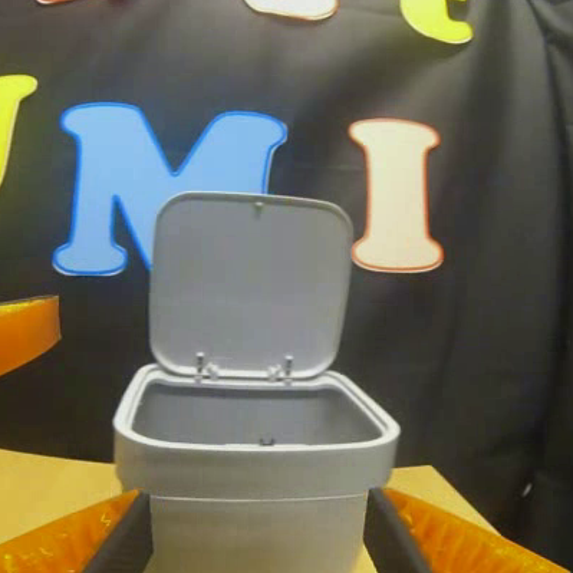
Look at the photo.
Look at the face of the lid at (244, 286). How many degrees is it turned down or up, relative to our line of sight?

12° down

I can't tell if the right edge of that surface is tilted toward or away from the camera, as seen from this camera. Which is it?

Away

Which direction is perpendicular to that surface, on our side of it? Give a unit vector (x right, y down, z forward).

[0.23, 0.21, -0.95]

